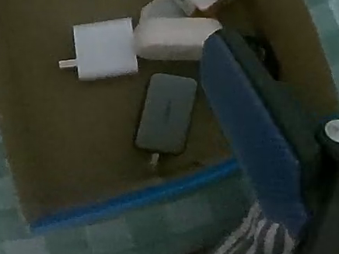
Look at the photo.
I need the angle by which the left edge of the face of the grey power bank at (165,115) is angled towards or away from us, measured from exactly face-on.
6° towards
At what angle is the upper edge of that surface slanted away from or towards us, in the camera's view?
2° away
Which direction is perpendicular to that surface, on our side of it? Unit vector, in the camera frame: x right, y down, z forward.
[0.12, -0.02, -0.99]
